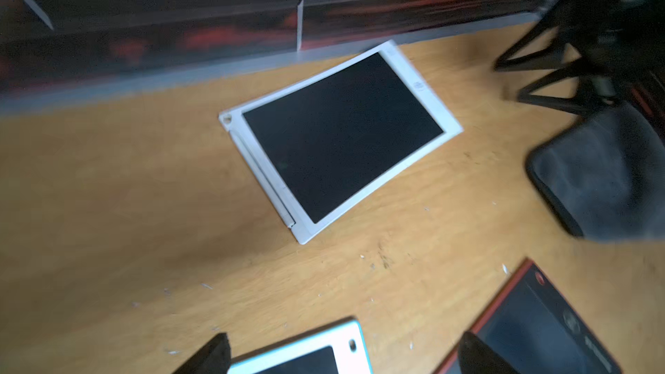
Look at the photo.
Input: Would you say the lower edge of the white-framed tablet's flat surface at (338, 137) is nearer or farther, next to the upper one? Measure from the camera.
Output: Nearer.
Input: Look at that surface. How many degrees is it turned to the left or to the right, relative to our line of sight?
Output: To the right by 13°.
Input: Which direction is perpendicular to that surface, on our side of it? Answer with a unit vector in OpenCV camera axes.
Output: x=0.17, y=-0.40, z=-0.90
